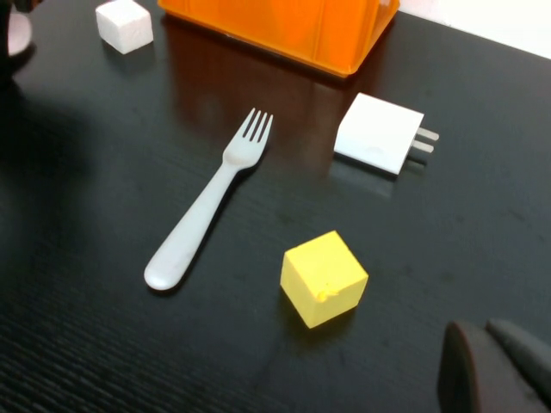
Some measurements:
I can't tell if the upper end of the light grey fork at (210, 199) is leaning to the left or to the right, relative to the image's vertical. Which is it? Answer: right
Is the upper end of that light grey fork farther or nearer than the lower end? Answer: farther
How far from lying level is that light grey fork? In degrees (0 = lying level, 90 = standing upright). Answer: 2 degrees
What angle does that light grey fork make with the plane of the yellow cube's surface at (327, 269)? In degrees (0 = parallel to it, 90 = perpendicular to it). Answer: 4 degrees
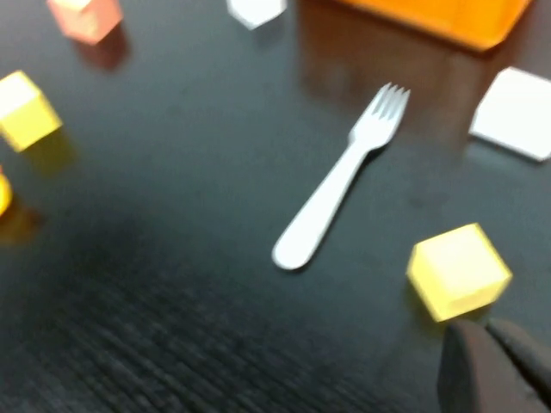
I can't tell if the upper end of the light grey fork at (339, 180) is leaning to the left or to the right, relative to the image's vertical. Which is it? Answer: right
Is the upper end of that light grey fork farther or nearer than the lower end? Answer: farther
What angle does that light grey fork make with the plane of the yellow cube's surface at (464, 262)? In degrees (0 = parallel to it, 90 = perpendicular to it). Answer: 4 degrees
